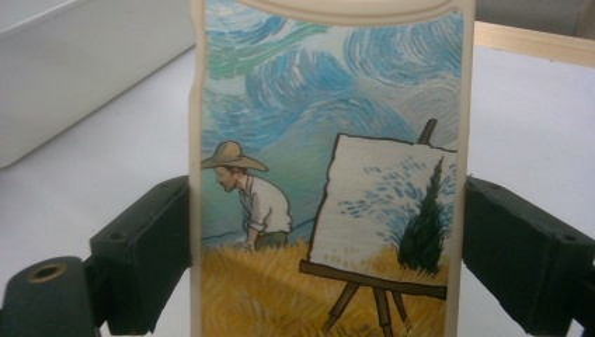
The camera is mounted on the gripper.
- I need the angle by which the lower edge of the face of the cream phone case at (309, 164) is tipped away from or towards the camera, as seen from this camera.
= Away by 4°.
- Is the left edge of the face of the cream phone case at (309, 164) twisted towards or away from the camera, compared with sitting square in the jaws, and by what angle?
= Away by 2°.
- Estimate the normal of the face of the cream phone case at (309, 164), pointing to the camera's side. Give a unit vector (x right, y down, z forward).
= (-0.03, 0.08, -1.00)
